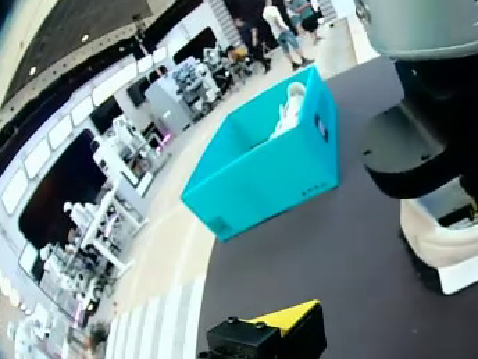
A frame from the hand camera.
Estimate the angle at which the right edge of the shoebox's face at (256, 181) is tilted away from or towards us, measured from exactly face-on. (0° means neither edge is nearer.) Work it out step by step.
Normal (right, down, forward): [-0.21, 0.62, -0.76]
Result: towards by 12°
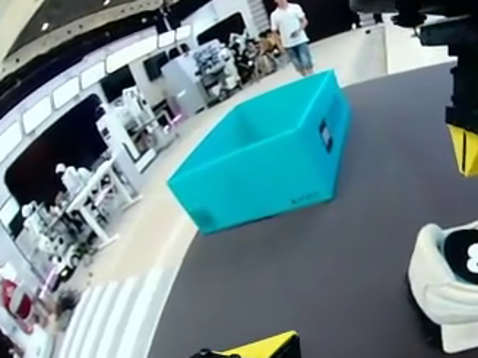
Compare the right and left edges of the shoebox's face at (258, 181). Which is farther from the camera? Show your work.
Normal (right, down, forward): [-0.32, 0.58, -0.75]
Result: left
